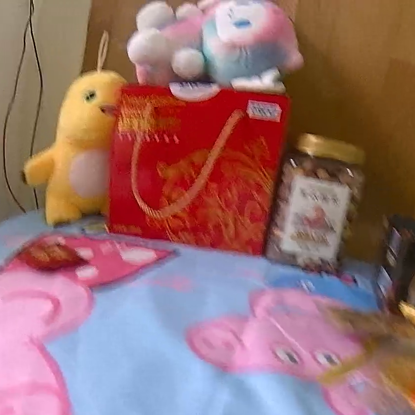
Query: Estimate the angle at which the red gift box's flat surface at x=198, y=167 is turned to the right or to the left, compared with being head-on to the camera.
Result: 16 deg left
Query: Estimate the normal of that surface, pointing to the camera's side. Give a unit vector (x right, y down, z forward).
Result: [-0.25, 0.21, -0.95]
